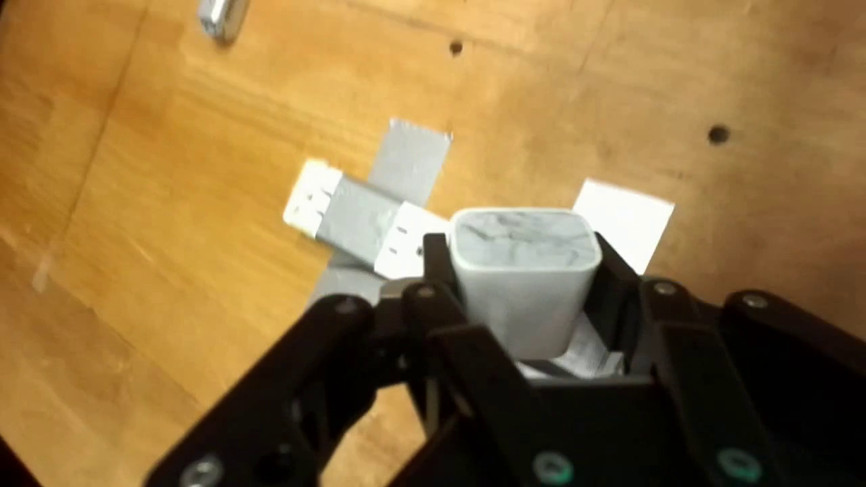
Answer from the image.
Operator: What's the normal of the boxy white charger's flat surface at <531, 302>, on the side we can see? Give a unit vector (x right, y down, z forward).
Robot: x=0.04, y=0.60, z=-0.80
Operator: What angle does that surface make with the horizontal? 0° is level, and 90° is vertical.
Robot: 50 degrees
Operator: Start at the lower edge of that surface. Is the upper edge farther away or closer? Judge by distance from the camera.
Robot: Closer
